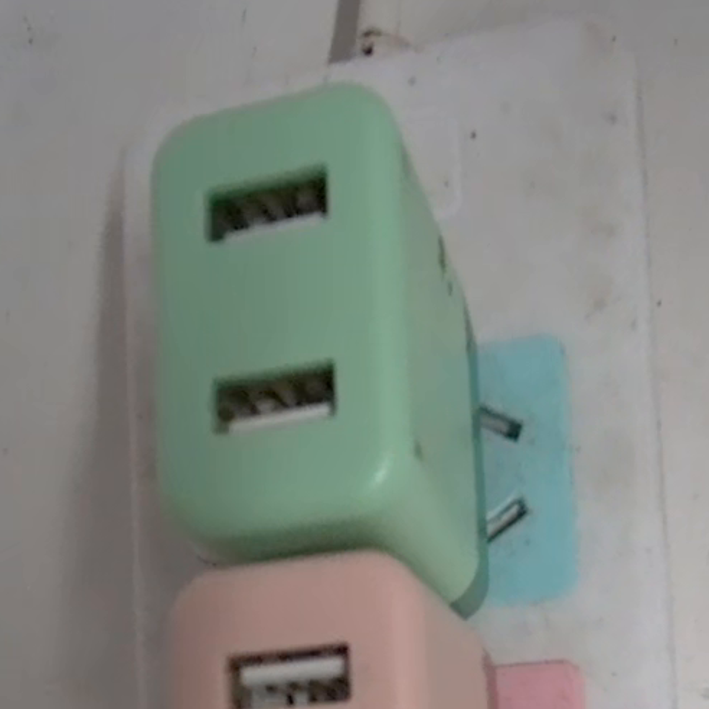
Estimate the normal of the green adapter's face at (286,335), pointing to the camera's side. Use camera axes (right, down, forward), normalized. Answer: x=-0.28, y=-0.42, z=-0.86
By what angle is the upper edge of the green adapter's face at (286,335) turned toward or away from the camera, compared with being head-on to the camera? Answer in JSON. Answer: {"direction": "away", "degrees": 27}
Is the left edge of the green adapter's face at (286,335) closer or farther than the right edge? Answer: farther
